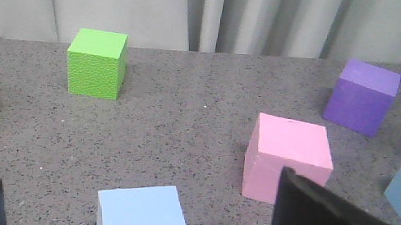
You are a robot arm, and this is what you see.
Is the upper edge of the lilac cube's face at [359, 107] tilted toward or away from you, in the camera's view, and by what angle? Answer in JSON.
{"direction": "toward", "degrees": 28}
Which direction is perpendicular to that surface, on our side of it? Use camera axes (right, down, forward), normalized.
(-0.47, 0.47, -0.75)
